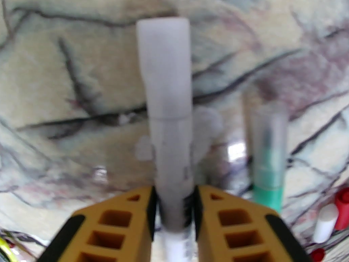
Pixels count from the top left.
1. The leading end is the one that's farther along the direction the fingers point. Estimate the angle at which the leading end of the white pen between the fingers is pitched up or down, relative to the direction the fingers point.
75° up
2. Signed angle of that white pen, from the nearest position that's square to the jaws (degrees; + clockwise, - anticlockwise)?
-4
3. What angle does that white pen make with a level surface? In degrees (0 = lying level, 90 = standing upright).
0°
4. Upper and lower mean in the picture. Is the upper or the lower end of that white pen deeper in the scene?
Lower
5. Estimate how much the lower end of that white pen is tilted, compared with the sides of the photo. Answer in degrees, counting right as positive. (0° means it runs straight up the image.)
4
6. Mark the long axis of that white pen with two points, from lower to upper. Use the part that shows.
(177, 233) and (163, 17)
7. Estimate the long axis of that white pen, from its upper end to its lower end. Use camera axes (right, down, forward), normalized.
(0.05, 0.91, 0.42)
